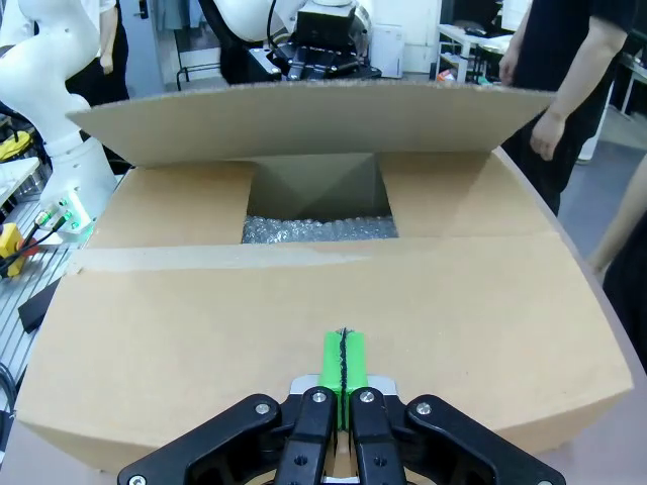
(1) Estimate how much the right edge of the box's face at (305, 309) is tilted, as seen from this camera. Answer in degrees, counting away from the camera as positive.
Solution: -3
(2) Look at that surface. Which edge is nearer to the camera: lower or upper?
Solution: The lower edge
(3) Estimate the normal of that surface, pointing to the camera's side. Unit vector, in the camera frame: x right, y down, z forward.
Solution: [-0.01, -0.74, -0.67]
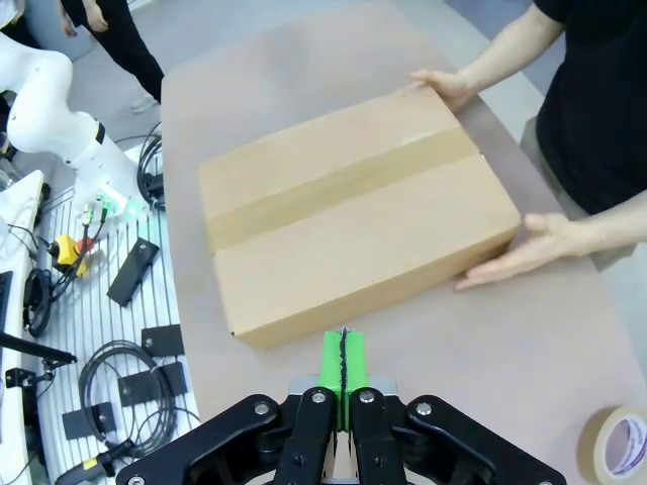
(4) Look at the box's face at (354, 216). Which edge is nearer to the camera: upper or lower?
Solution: The lower edge
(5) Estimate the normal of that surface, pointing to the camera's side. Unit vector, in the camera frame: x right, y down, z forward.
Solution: [-0.15, -0.43, -0.89]
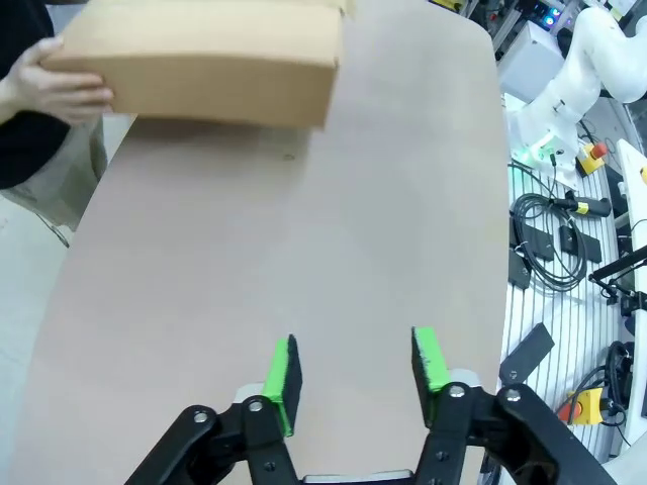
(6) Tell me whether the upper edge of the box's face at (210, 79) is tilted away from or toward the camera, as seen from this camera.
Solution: Toward the camera
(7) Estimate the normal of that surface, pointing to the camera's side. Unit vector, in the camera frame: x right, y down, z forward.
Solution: [-0.03, 0.89, -0.46]
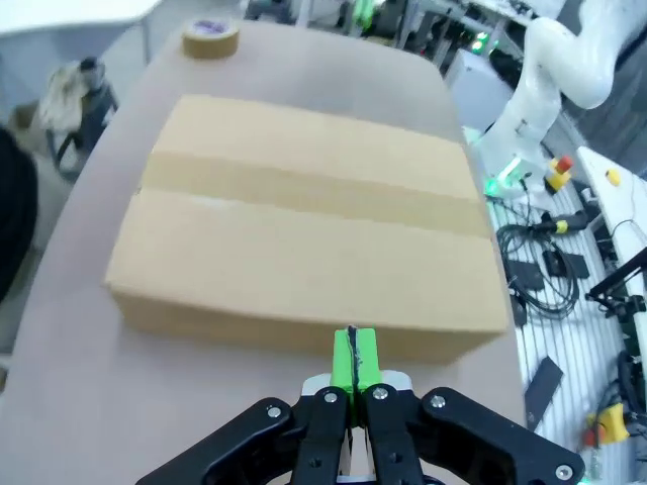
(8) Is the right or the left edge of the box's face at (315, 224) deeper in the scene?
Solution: The right edge
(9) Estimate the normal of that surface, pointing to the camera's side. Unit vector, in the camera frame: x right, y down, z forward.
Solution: [0.22, -0.51, -0.83]
